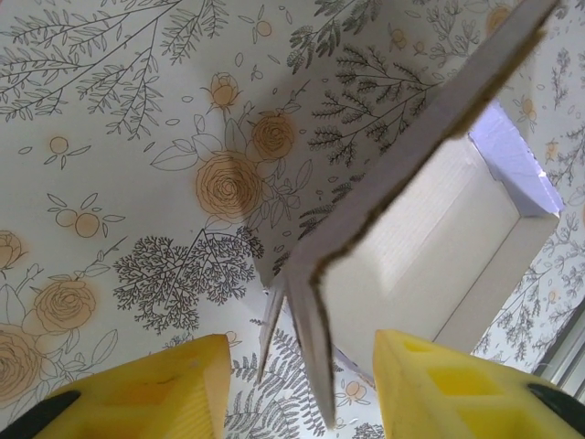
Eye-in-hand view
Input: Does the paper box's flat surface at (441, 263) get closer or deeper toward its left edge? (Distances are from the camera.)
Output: closer
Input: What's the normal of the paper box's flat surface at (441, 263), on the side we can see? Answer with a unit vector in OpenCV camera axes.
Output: (0.36, 0.05, -0.93)
